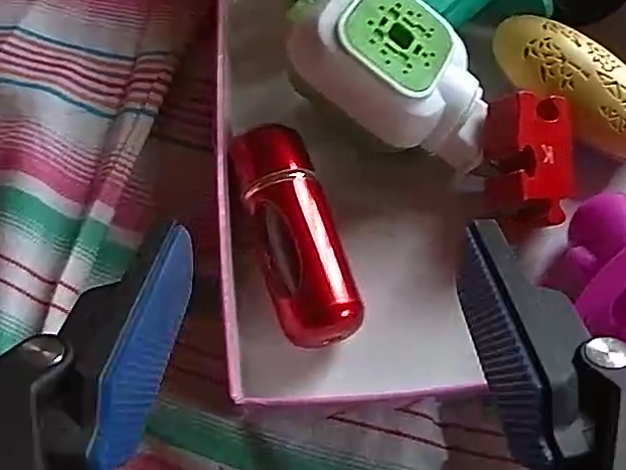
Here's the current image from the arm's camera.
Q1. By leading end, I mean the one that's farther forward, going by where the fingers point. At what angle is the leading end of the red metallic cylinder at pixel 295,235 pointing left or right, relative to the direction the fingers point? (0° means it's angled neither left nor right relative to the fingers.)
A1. left by 20 degrees

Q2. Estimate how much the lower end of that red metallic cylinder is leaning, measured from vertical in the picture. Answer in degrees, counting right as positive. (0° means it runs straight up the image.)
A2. 17

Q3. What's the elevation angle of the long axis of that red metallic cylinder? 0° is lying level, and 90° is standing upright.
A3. 2 degrees

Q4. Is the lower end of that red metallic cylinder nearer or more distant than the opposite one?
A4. nearer

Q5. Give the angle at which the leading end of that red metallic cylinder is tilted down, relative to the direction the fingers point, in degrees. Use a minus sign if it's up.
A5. -37

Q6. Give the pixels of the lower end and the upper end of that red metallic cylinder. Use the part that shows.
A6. 329,344 and 263,125

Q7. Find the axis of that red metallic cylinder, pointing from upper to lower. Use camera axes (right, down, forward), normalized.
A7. x=0.27, y=0.89, z=-0.36

